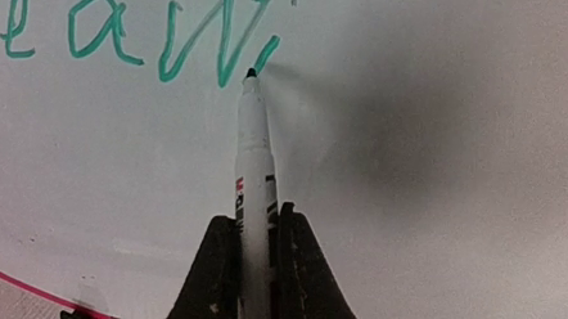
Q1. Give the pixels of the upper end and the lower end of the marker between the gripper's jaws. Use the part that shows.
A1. (252, 68) and (259, 318)

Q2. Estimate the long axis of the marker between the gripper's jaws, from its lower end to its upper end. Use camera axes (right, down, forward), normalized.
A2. (-0.07, -0.61, 0.79)

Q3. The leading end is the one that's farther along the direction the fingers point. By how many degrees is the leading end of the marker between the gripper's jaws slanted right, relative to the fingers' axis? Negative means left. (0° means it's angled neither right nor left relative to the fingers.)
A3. -1

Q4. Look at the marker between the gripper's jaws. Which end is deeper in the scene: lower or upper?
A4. the upper end

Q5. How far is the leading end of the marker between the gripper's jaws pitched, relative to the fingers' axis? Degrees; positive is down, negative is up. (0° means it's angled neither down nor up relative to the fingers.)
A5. 8

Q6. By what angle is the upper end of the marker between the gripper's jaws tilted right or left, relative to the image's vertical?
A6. left by 2°

